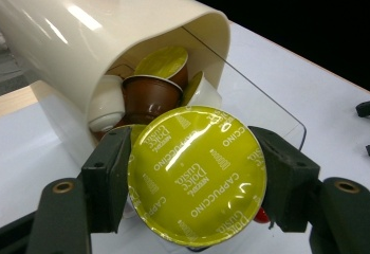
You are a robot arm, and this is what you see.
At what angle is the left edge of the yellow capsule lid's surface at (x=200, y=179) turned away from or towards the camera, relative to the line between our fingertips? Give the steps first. Normal (right, down, forward): (-0.02, -0.18, -0.98)
Line between the fingertips: (1.00, 0.00, 0.06)
Result: 5 deg away
